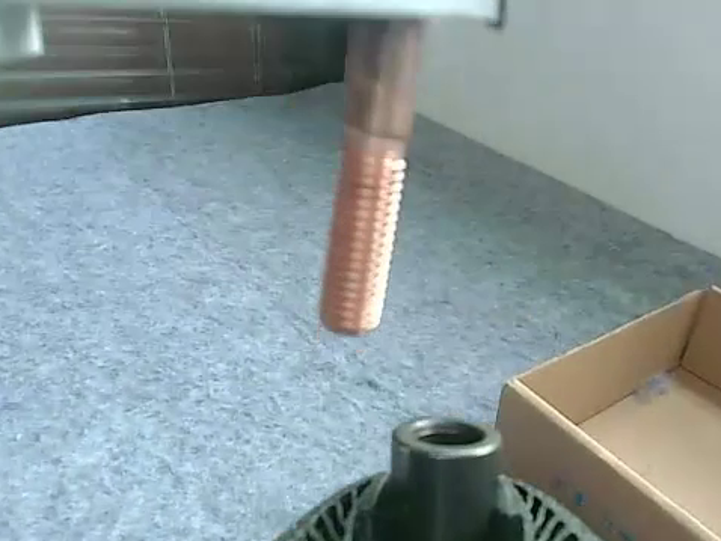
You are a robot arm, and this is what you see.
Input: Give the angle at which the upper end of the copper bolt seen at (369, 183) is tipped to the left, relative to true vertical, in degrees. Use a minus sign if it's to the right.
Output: -6
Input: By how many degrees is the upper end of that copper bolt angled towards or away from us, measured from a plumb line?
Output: away by 13°
